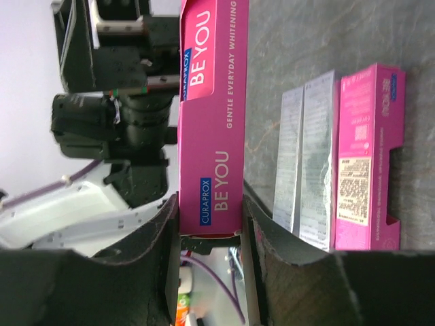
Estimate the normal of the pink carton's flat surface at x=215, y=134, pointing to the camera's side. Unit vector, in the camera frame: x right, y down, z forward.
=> (0.13, -0.01, -0.99)
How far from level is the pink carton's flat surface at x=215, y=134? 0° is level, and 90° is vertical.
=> 79 degrees.
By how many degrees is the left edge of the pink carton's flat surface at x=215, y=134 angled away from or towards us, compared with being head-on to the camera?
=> Towards by 7 degrees.
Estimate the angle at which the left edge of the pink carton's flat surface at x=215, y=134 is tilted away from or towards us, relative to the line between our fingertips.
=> Towards by 7 degrees.
